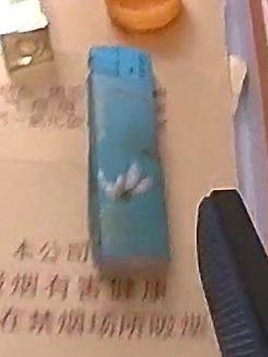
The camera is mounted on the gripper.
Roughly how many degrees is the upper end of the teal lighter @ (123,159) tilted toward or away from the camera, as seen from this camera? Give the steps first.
Ends: upper (115,45); lower (130,273)
Axis, lower to upper (right, down, forward): x=-0.07, y=-0.87, z=0.49
Result: 32 degrees away from the camera

